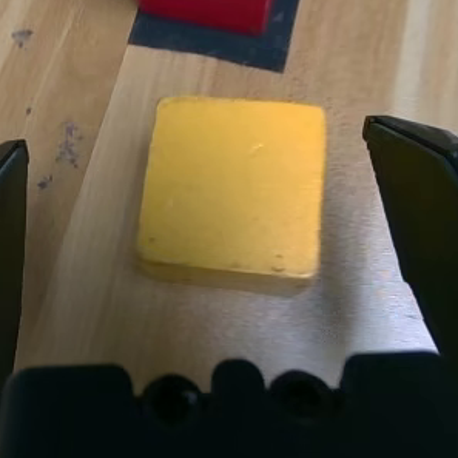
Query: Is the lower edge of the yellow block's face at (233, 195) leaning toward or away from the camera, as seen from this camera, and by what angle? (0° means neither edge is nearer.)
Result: 14° toward
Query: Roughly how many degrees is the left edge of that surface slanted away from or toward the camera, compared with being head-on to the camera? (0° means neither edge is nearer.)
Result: 2° toward
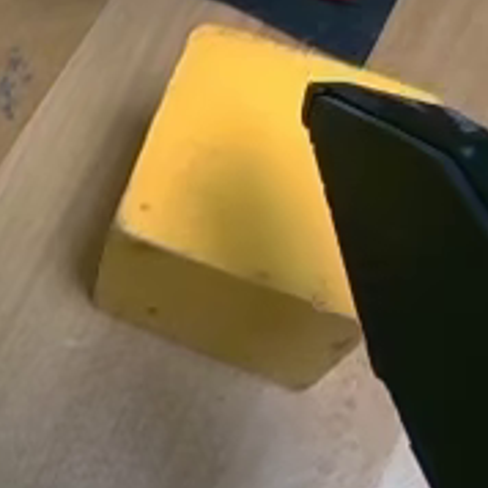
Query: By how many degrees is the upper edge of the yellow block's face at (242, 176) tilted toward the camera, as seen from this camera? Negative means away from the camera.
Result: -25
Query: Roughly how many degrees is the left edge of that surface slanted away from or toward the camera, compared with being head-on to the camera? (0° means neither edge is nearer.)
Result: 12° toward
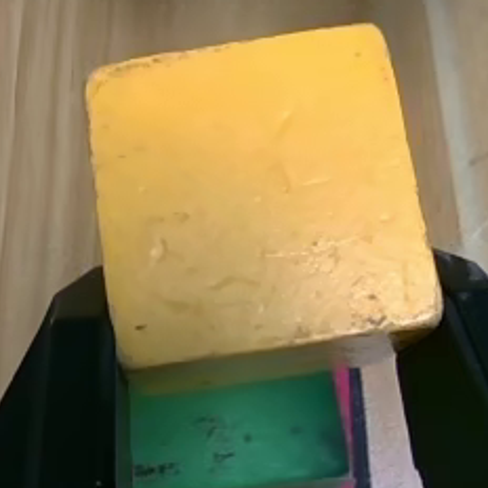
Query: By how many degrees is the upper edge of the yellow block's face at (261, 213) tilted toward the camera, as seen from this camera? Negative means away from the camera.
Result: -16
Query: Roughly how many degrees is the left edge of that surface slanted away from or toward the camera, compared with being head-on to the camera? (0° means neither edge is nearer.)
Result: 2° away
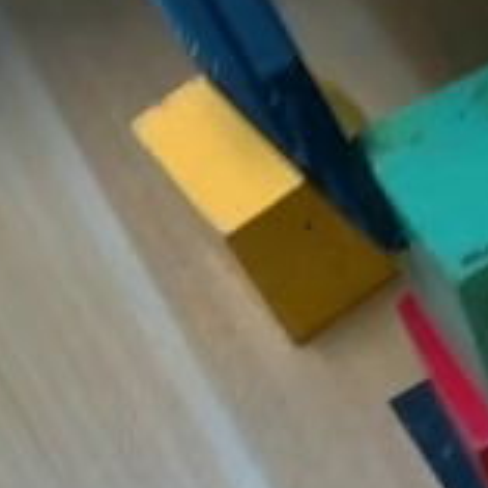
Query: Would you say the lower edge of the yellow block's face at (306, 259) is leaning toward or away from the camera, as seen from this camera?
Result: away
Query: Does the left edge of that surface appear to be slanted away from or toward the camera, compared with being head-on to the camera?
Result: toward
